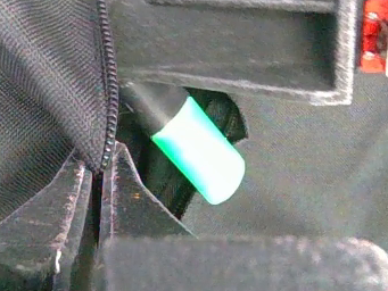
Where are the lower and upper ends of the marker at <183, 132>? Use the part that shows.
<237, 189> and <130, 77>

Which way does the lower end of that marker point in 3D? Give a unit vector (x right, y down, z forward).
x=0.59, y=0.62, z=0.51

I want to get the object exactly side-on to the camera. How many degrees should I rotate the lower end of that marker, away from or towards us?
turn it towards us by 29°

